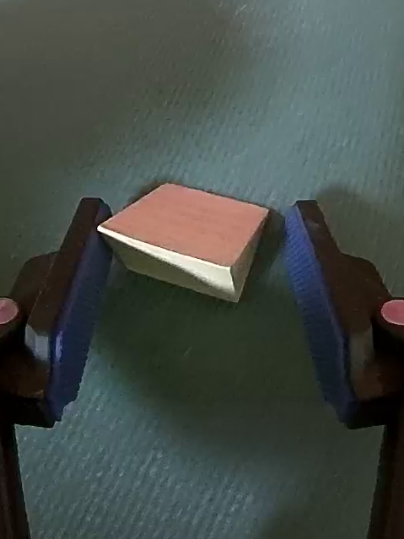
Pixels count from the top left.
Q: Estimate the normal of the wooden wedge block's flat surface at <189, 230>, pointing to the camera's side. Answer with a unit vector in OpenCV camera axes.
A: x=0.09, y=-0.74, z=-0.66
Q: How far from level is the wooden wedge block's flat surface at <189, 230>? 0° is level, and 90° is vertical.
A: 31°
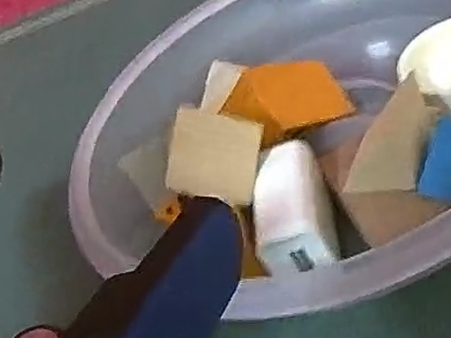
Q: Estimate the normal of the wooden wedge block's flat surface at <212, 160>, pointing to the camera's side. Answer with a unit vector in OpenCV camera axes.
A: x=0.11, y=-0.09, z=-0.99
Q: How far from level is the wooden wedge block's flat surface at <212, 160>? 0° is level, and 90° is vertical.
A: 56°
